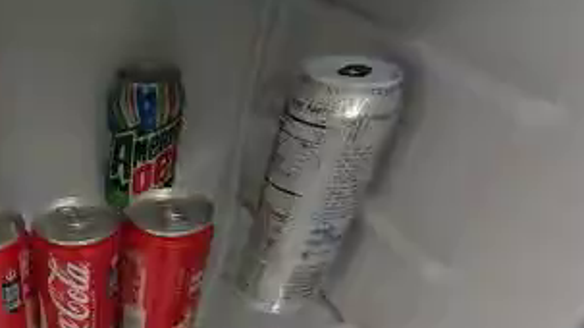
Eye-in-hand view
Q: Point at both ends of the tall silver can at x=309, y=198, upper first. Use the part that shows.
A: x=357, y=55 and x=269, y=312
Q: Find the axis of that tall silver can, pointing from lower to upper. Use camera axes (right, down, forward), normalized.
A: [0.19, -0.92, -0.36]
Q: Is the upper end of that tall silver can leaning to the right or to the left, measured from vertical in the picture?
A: Right.
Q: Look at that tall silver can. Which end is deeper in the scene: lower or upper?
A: Lower.
